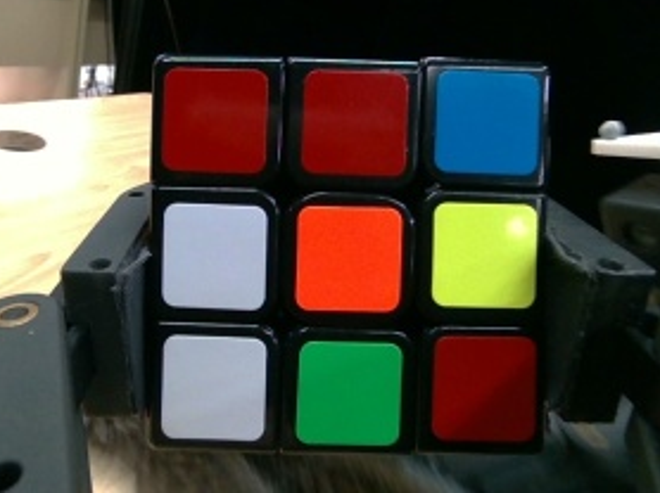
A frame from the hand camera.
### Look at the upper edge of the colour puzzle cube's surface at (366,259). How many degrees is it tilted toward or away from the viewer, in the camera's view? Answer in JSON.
{"direction": "toward", "degrees": 7}

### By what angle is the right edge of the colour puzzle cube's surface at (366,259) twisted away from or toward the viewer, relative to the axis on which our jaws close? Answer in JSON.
{"direction": "toward", "degrees": 3}

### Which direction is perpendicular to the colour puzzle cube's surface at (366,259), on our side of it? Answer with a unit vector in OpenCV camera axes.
(0.06, 0.10, -0.99)

